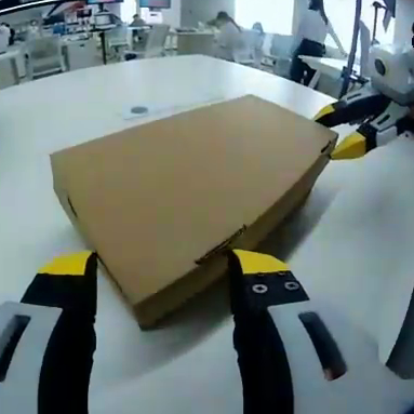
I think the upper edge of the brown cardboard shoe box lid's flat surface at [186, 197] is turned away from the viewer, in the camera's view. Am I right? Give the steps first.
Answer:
Normal (right, down, forward): [0.13, -0.67, -0.73]
Result: Yes.
